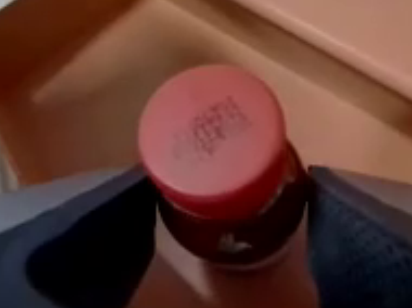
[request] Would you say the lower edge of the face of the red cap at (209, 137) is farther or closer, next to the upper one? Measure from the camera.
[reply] Closer
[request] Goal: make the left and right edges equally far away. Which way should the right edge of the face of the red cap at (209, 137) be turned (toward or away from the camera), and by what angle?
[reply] Turn it 7 degrees away from the camera
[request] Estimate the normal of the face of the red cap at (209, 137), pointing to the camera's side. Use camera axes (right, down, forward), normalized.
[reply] [-0.12, -0.26, -0.96]
